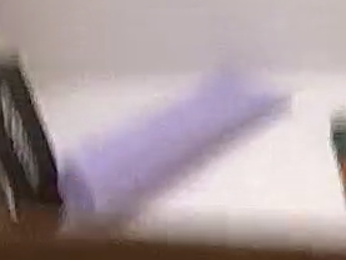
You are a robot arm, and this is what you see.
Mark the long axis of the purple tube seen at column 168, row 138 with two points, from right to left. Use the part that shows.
column 275, row 75 and column 64, row 206
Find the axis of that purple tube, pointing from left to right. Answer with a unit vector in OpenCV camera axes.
[0.70, -0.43, 0.57]
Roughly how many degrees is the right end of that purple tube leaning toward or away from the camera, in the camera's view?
35° away from the camera.
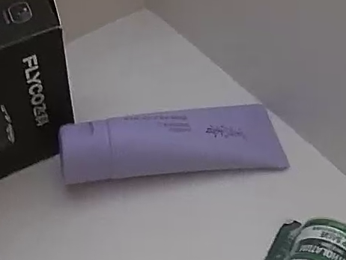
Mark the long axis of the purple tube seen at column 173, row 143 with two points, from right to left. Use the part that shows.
column 287, row 134 and column 60, row 157
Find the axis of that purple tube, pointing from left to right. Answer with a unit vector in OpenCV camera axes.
[0.95, -0.07, 0.32]
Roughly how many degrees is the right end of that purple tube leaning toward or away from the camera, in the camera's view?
19° away from the camera.
